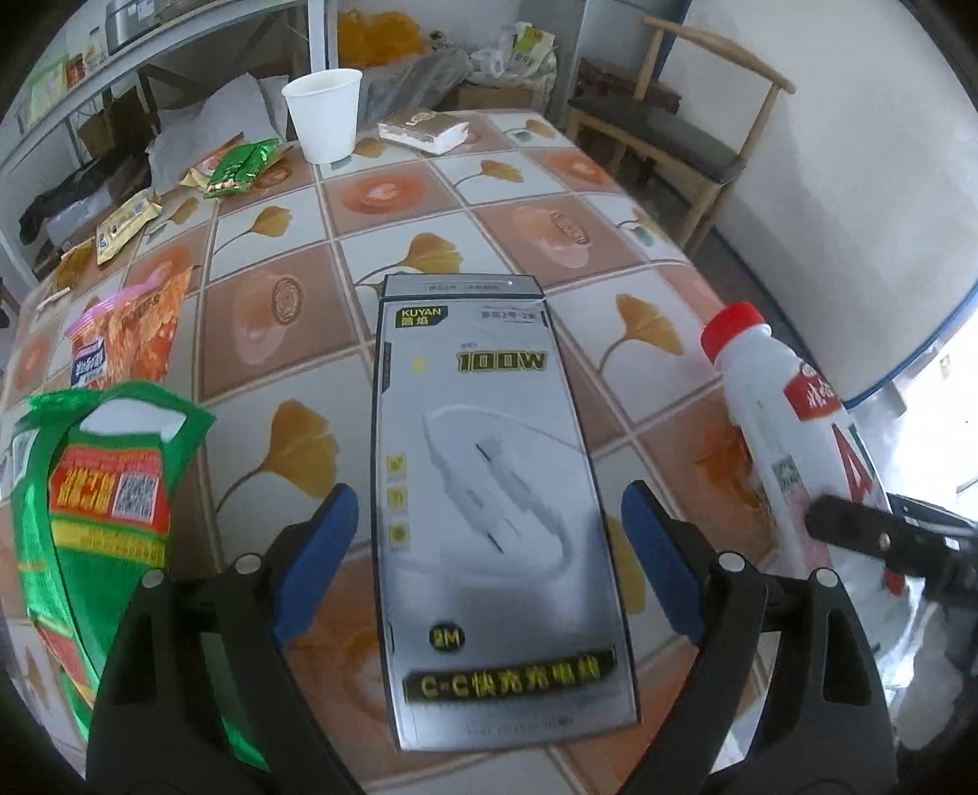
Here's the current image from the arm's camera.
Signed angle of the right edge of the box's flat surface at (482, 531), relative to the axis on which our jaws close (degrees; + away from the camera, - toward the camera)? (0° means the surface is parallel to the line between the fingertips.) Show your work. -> Normal (right, down, forward): x=0.07, y=-0.54, z=-0.84
Line between the fingertips: x=1.00, y=0.01, z=0.01
Result: 4
